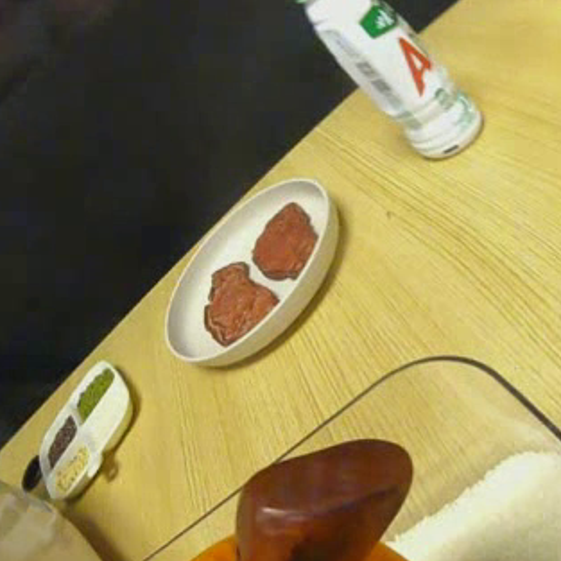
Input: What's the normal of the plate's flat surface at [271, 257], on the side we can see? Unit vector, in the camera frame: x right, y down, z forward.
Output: x=-0.67, y=-0.55, z=-0.51
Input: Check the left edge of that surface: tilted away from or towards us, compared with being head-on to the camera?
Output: Away from us
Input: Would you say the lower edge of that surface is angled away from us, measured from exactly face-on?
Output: No
